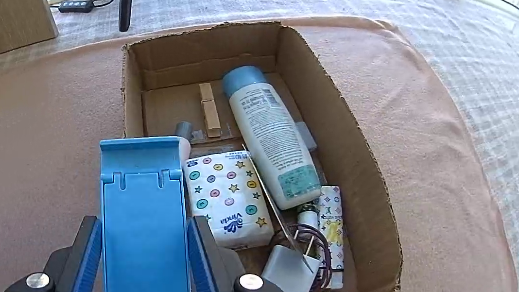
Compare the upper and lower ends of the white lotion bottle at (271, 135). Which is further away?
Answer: Upper.
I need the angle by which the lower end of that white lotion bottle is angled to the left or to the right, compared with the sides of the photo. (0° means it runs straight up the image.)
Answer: Right by 26°.
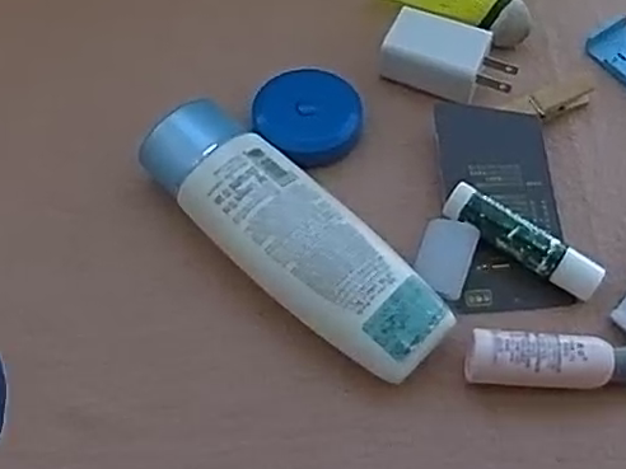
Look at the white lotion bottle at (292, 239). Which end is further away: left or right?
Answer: Left.
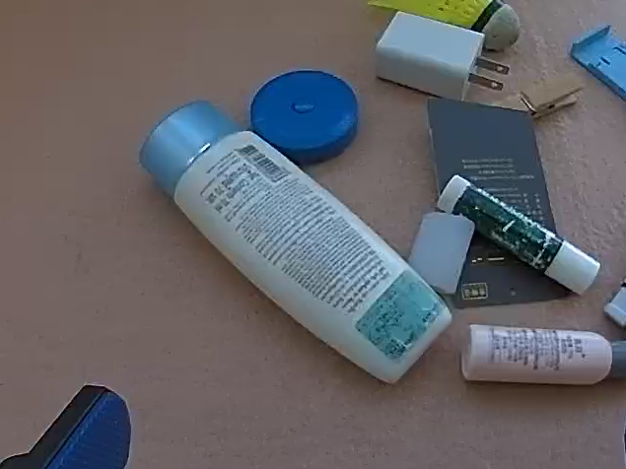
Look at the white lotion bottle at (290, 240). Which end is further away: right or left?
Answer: Left.
